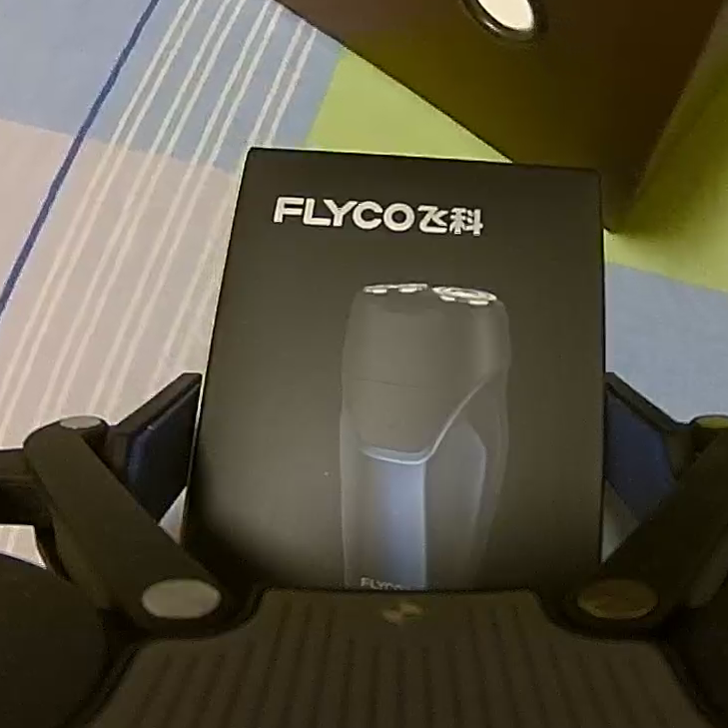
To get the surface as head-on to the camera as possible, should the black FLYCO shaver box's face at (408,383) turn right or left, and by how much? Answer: Turn it right by 1°
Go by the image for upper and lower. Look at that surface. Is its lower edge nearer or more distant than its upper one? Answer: Nearer
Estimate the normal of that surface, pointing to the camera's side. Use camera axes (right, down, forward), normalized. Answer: x=-0.08, y=-0.26, z=-0.96
